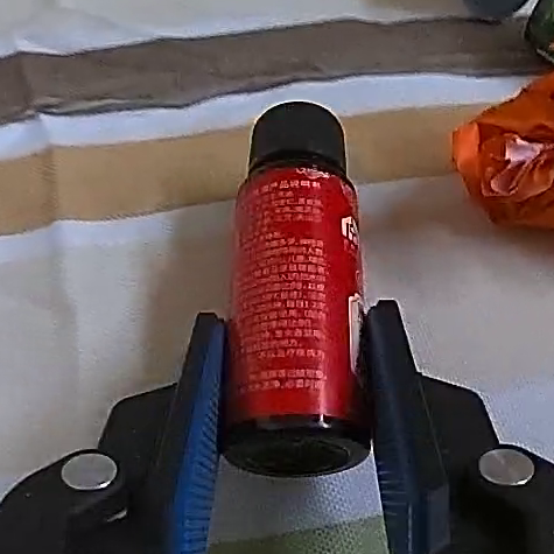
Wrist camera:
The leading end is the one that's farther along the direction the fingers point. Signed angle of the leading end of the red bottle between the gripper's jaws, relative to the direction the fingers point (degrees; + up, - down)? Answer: 32
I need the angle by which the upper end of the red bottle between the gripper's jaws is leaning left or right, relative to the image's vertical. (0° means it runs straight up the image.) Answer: 0 degrees
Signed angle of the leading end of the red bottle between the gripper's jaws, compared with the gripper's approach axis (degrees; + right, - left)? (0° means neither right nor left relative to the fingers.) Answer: 0
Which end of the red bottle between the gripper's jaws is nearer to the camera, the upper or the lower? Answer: Lower
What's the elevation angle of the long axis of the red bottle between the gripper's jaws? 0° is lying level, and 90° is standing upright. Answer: 1 degree
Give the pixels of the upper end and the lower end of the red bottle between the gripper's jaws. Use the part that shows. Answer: <297, 102> and <299, 477>
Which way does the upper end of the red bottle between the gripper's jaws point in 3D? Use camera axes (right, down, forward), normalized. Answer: [0.01, -0.84, 0.54]
